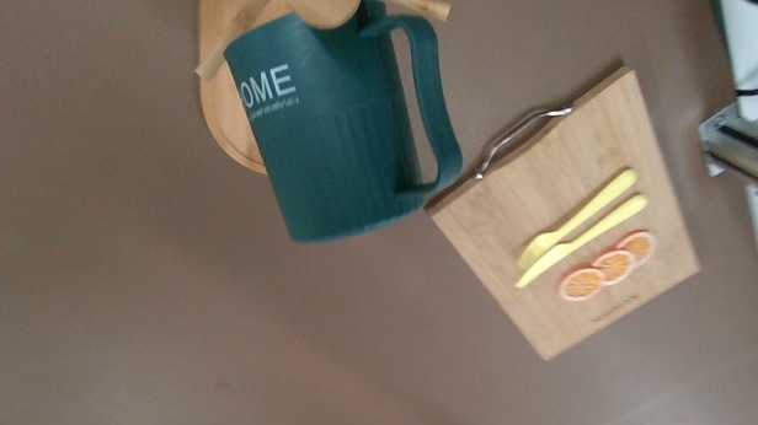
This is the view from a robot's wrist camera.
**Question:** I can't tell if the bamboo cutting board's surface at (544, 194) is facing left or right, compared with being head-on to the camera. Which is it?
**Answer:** Right

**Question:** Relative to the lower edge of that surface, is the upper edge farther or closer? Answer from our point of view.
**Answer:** Closer

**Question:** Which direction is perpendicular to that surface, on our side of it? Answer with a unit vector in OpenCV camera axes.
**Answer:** (0.19, 0.46, -0.87)

